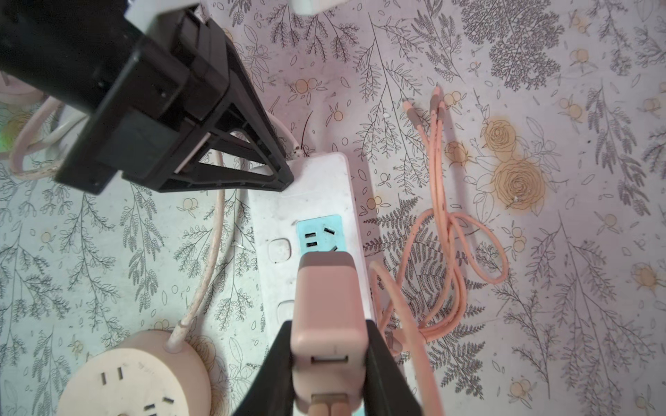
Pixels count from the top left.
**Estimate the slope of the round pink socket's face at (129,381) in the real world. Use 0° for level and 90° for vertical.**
0 degrees

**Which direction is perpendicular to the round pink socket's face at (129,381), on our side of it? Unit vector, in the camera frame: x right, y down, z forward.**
(-0.02, -0.06, -1.00)

